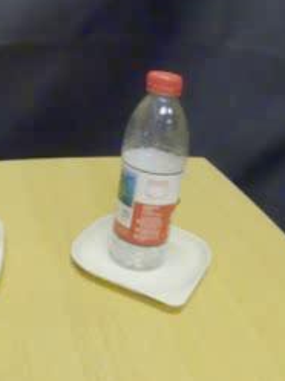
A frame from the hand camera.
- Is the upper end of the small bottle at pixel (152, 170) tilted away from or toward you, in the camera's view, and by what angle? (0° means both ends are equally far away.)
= Toward by 13°
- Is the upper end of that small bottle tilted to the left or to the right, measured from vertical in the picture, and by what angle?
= Right by 9°
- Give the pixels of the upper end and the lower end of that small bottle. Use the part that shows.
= (164, 71) and (133, 269)
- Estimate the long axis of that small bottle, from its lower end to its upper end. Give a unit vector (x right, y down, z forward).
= x=0.16, y=-0.95, z=-0.26
